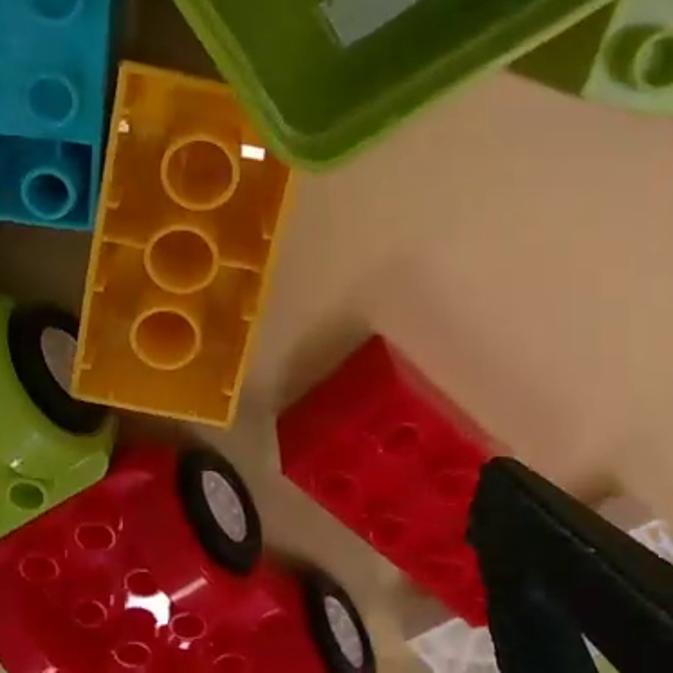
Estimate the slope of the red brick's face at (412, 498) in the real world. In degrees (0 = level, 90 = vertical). 10°
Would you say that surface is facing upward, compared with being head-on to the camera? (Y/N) N
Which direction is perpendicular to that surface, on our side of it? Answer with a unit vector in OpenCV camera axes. (-0.04, 0.54, -0.84)
